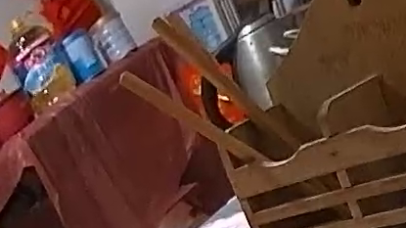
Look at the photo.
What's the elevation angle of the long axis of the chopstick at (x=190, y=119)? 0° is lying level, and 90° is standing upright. 58°
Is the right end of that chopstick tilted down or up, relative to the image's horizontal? down
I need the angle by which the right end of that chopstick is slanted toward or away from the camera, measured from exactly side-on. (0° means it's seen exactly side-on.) away from the camera by 4°
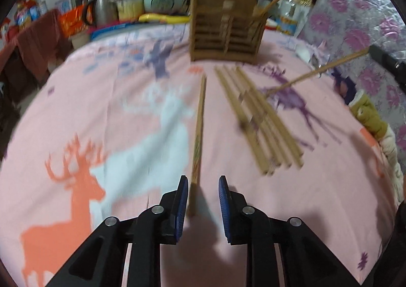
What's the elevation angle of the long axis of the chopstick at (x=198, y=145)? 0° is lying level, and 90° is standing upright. 0°
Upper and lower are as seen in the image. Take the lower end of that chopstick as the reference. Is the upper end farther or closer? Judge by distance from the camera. farther
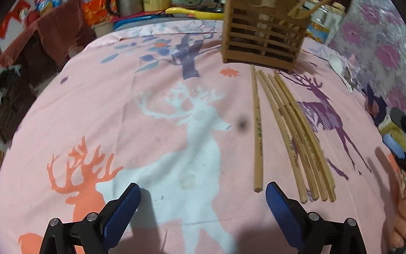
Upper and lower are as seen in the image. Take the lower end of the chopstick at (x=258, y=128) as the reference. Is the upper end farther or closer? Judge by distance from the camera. farther
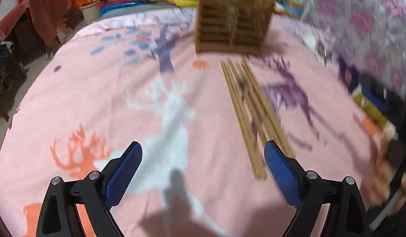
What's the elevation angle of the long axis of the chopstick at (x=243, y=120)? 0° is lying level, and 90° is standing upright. 1°
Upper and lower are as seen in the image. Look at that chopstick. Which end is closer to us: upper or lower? the lower end
